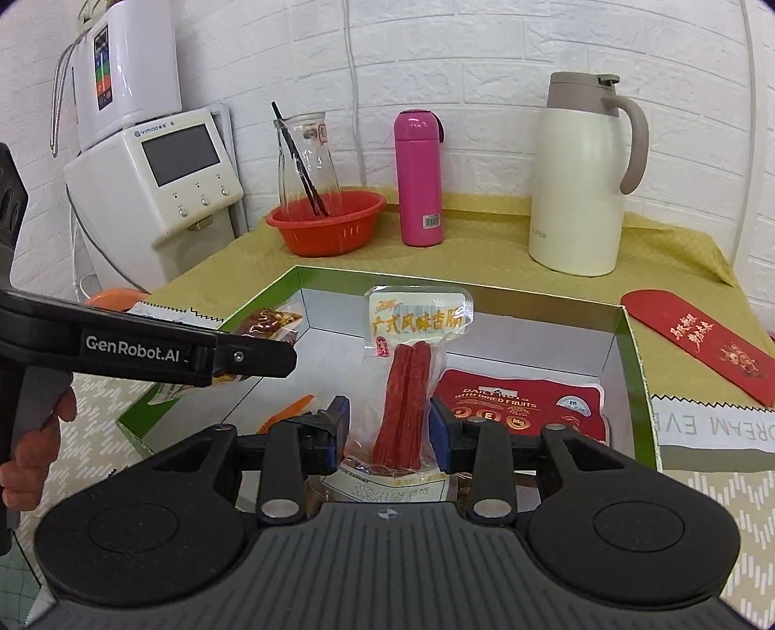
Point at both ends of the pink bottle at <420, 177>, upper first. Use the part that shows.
<416, 109> and <423, 246>

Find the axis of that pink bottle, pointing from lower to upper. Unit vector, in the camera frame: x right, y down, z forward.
(-0.08, -0.87, -0.49)

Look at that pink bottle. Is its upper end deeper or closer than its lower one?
Closer.

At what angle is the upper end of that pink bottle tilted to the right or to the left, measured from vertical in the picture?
Left by 3 degrees.

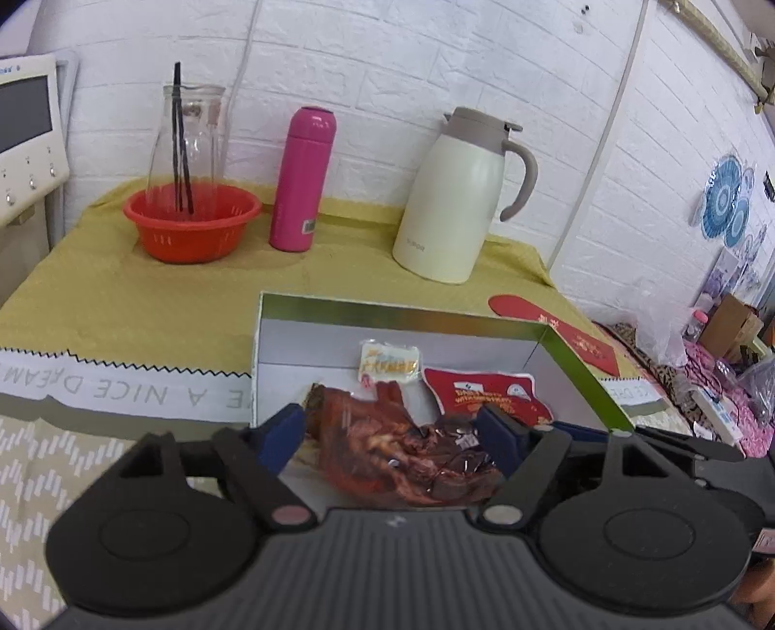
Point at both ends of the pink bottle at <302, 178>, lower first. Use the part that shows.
<290, 251> and <317, 107>

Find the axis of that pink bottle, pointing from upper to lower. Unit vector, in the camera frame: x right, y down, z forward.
(-0.24, 0.85, 0.47)

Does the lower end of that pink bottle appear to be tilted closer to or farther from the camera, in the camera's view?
Farther.

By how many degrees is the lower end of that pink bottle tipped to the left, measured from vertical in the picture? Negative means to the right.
11

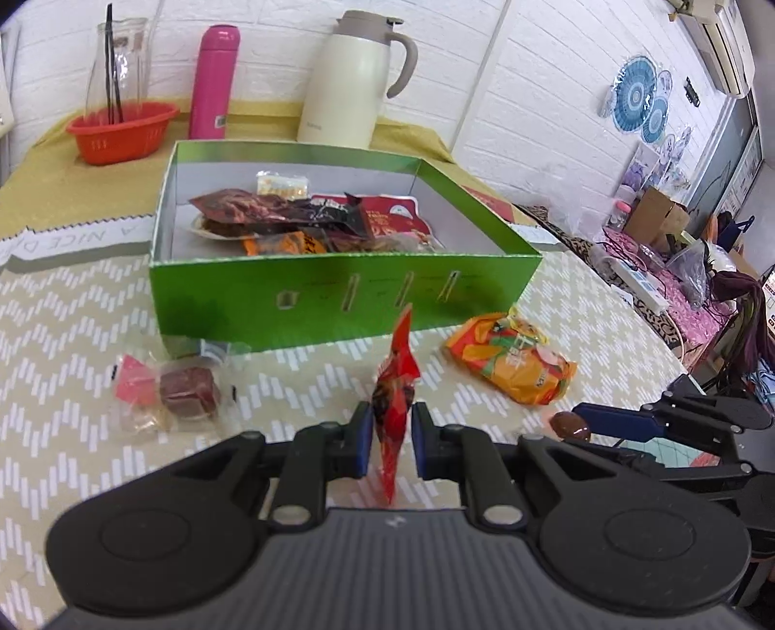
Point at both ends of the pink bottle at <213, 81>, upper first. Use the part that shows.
<225, 24> and <206, 139>

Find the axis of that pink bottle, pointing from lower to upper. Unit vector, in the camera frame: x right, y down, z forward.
(0.24, -0.77, -0.59)

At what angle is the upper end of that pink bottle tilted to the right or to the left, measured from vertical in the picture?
Right by 9 degrees.

